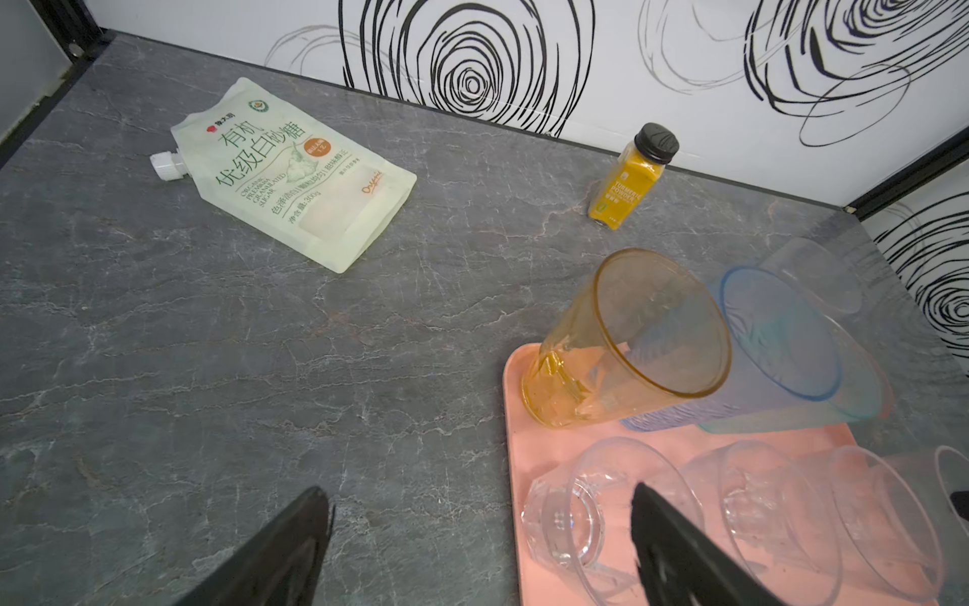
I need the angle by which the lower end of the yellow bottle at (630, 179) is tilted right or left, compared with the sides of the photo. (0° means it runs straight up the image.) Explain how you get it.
Ends: lower (598, 223); upper (667, 129)
Result: 36° left
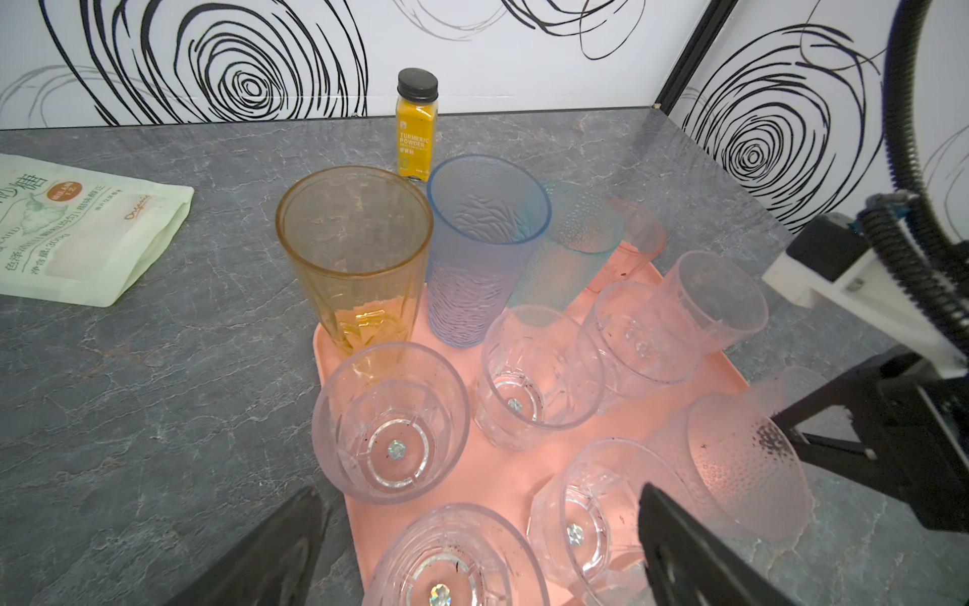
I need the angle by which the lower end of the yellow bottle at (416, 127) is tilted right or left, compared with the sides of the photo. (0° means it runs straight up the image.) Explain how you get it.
Ends: lower (415, 179); upper (418, 68)
Result: 1° left
